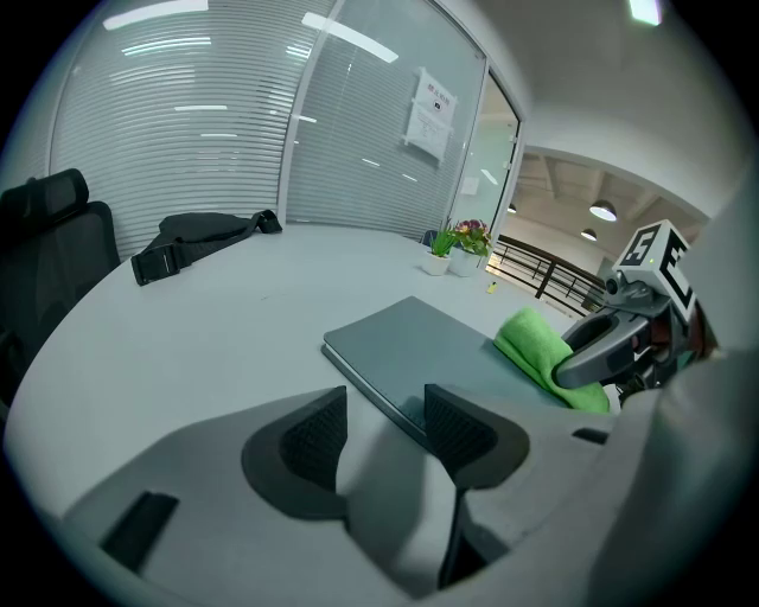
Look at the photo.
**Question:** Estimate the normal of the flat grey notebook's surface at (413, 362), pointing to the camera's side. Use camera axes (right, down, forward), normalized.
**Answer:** [0.20, -0.85, -0.49]

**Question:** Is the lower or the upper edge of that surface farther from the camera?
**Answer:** upper

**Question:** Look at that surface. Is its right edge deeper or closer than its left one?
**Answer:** deeper

